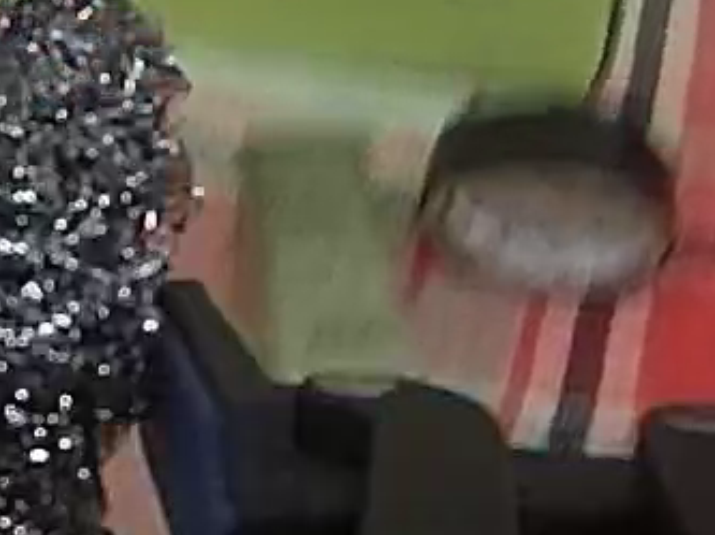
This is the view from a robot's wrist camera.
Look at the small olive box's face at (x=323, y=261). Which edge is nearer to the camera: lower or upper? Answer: The lower edge.
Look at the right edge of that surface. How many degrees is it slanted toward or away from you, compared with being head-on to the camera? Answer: Away from me by 6°.
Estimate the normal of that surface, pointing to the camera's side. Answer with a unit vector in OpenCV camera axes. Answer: (0.09, -0.72, -0.69)
